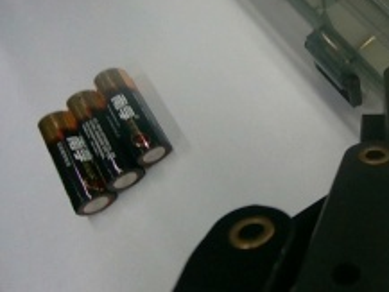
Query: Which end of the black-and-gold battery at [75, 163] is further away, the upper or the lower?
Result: the upper end
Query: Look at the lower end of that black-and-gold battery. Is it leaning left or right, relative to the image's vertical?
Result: right
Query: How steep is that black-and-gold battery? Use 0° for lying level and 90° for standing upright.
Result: 2 degrees
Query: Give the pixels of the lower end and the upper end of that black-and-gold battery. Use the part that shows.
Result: [97, 212] and [51, 113]
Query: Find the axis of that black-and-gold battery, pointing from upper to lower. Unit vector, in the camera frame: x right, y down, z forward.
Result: [0.45, 0.76, -0.47]
